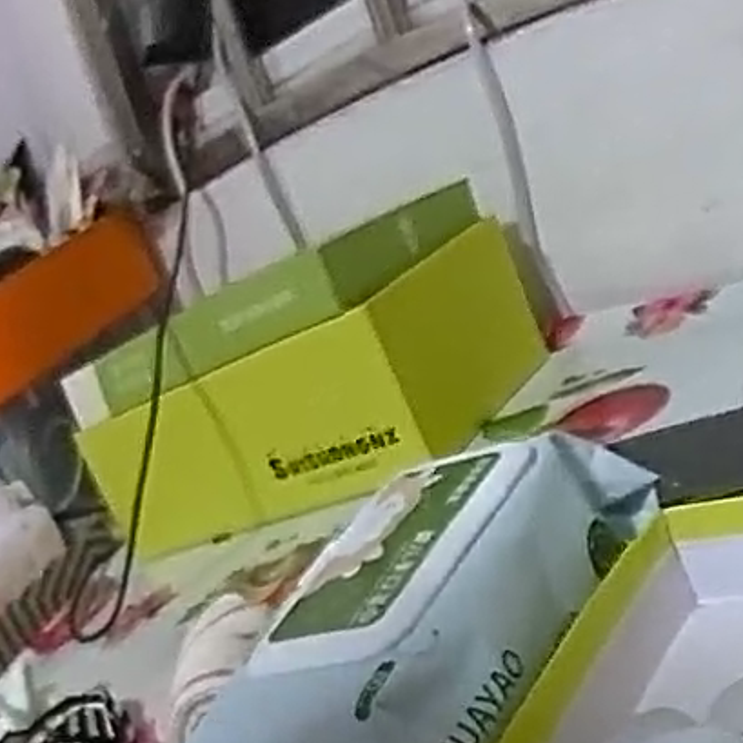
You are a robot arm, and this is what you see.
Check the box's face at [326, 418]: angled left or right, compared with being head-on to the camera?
left
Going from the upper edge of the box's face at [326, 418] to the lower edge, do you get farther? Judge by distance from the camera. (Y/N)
Y
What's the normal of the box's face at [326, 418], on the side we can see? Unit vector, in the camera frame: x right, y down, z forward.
[-0.49, 0.42, -0.76]
